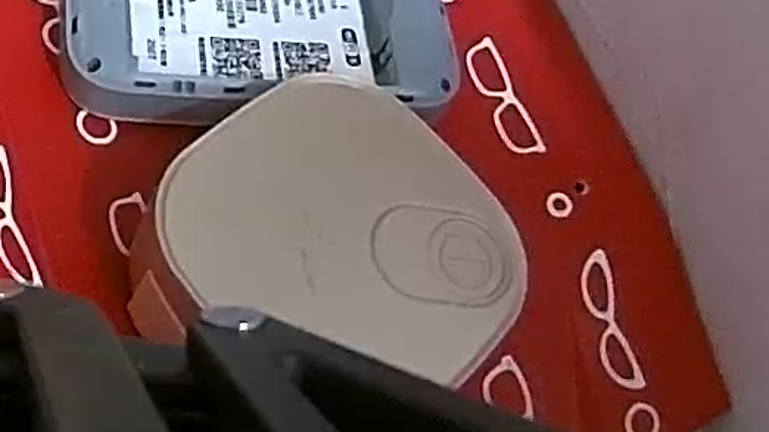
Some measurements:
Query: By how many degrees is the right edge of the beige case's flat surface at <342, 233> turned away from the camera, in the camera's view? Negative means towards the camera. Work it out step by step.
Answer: Normal (right, down, forward): [0.36, -0.52, -0.77]
Result: 23
